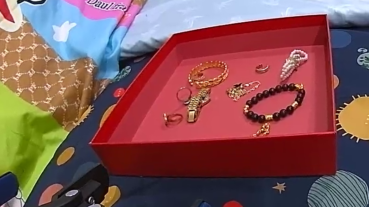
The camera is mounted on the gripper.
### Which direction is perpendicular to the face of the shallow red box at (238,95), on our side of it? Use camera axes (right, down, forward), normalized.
(-0.36, -0.77, -0.53)

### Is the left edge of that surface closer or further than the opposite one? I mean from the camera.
further

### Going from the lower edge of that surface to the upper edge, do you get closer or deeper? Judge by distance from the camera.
deeper

